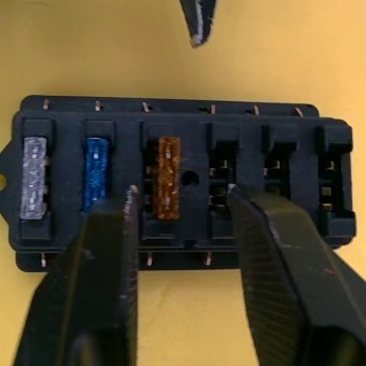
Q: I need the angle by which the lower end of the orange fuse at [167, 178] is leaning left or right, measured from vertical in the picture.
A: Left by 4 deg.
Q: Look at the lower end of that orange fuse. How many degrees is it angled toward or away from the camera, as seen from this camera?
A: Toward the camera by 5 deg.
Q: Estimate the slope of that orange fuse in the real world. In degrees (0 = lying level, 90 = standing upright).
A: 0 deg.
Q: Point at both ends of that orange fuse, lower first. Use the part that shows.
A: [164, 219] and [170, 137]
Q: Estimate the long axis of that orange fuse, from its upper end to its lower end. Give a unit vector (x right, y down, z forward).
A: x=-0.07, y=0.99, z=-0.08
